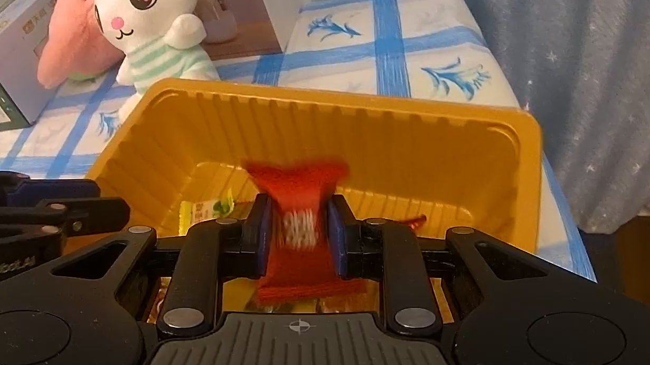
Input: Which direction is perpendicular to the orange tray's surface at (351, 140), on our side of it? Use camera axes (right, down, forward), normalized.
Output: [-0.39, 0.66, -0.64]
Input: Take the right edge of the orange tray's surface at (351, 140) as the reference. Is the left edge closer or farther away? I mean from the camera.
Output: farther away
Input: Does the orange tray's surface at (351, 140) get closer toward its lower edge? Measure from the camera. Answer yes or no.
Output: no
